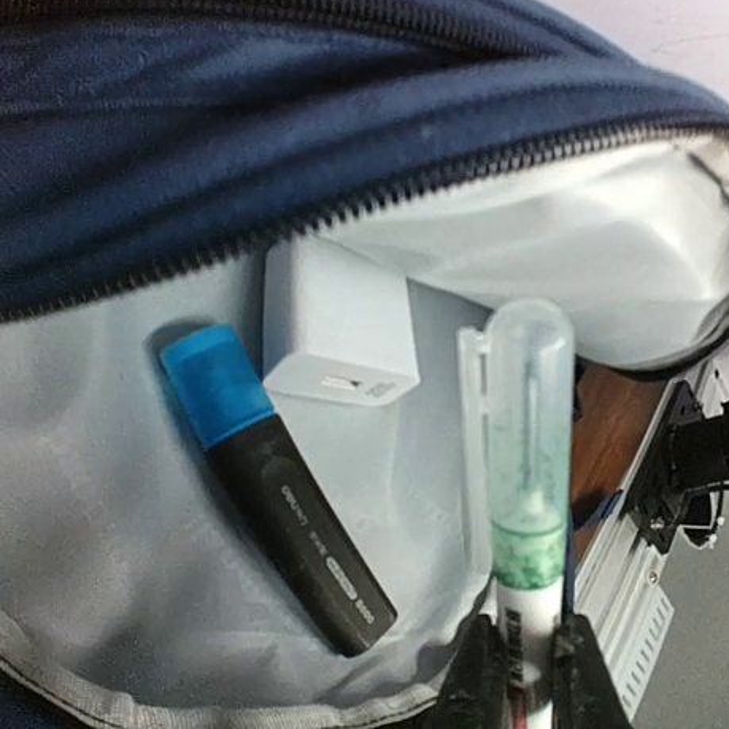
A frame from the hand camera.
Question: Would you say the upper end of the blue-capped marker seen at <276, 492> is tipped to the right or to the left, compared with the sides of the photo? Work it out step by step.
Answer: Ends: upper <191, 334>; lower <378, 640>
Result: left

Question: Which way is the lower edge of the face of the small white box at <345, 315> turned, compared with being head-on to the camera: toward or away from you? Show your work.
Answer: Normal (right, down, forward): (0.49, -0.35, -0.80)
Result: toward

